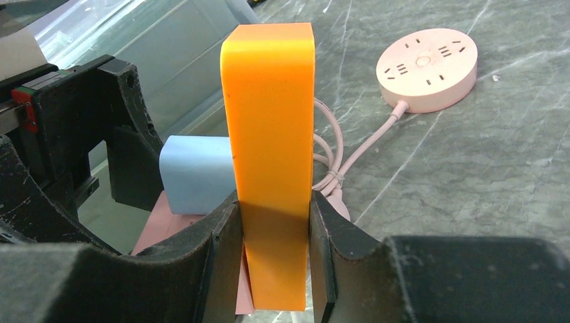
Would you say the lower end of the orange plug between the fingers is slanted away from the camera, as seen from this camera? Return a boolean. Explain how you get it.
Ends: lower 280,312; upper 261,24
Axis, upper to lower (right, down, forward): [0.03, 0.84, 0.54]
Result: true
